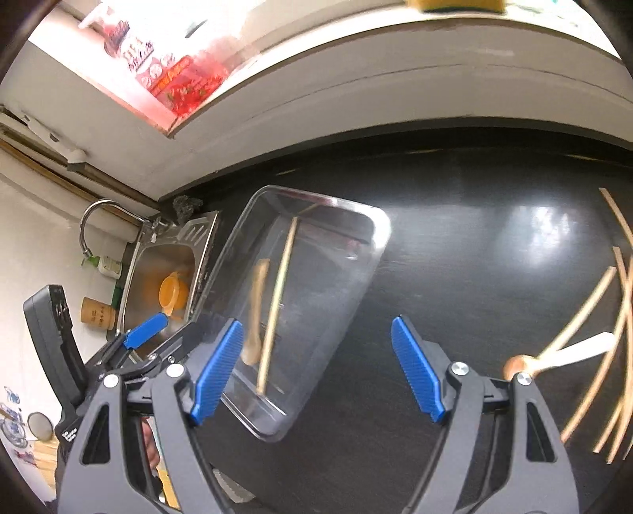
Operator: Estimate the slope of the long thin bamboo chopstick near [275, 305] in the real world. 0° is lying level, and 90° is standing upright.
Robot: 1 degree.
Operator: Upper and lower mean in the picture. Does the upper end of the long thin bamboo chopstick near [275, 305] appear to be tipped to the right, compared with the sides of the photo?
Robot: Yes.
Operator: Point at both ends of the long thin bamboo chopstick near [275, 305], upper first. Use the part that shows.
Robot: [295, 216] and [258, 395]
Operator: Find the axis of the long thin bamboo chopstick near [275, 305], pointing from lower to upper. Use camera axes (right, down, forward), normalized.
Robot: (0.17, -0.93, 0.32)
